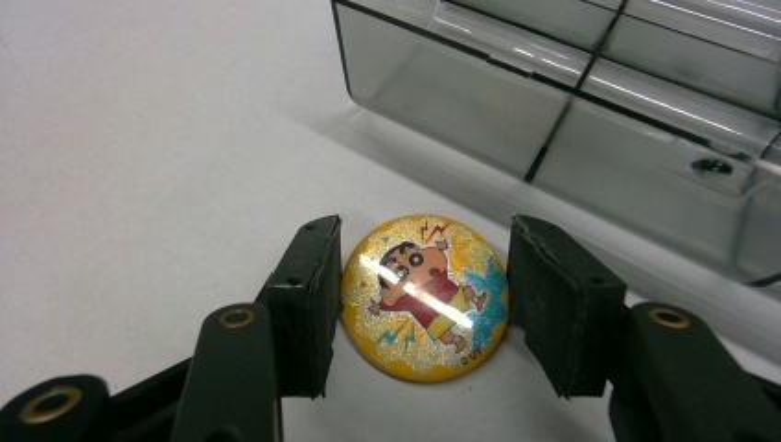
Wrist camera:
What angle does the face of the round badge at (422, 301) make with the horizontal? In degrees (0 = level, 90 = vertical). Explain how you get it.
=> Normal (right, down, forward): (-0.02, -0.42, -0.91)
Up: (-0.01, -0.46, -0.89)
Result: 3°
